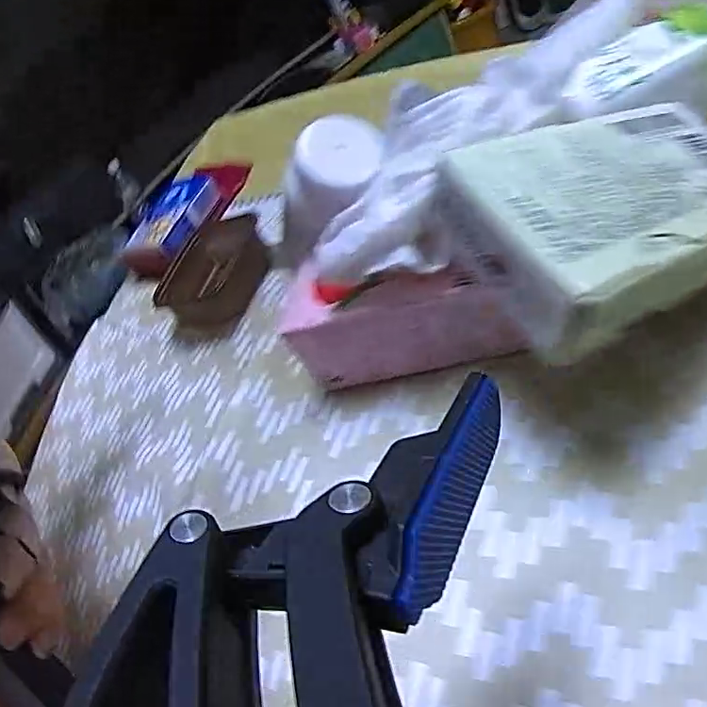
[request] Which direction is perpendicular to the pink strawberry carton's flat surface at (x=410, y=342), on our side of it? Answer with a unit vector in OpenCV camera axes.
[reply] (-0.18, 0.78, -0.60)
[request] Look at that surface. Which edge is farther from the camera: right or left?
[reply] Left.
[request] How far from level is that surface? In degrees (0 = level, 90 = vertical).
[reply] 89°.
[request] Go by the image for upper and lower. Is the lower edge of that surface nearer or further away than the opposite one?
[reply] Further away.
